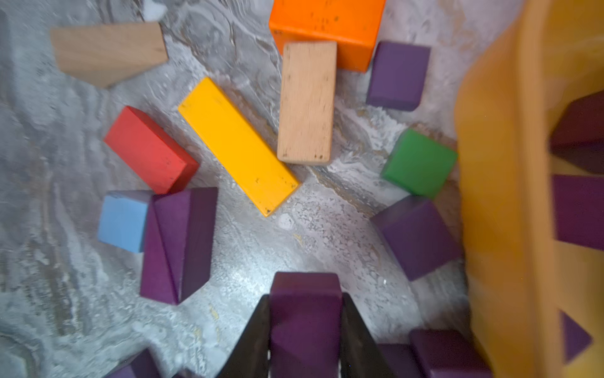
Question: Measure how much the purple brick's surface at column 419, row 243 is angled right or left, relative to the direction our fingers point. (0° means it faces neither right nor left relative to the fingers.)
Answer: 8° left.

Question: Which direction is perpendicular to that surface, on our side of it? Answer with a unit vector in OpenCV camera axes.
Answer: x=-0.14, y=0.01, z=-0.99

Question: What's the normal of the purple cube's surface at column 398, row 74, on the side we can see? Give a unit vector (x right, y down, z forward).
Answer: x=-0.14, y=0.06, z=-0.99

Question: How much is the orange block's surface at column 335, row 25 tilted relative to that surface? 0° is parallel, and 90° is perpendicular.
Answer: 1°.

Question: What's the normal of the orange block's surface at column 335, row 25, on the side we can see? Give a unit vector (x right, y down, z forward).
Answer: x=-0.14, y=0.04, z=-0.99

